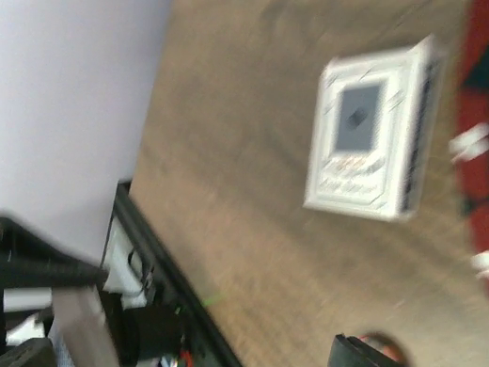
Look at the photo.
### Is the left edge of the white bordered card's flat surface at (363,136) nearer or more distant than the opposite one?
more distant

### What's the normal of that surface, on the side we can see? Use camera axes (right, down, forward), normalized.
(-0.78, -0.06, -0.63)

